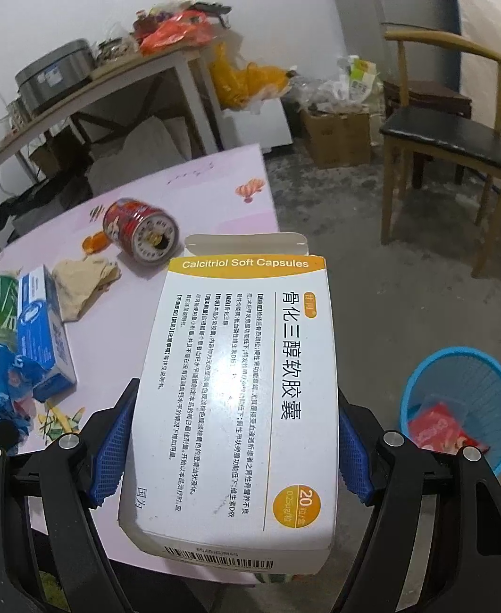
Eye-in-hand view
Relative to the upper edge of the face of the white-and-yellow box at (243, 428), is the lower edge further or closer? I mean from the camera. Closer.
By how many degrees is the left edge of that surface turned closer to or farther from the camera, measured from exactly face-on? 6 degrees farther.
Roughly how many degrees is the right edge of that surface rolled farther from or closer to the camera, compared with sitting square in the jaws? 7 degrees closer.
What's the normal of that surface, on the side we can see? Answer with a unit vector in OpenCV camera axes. x=-0.08, y=-0.56, z=-0.83
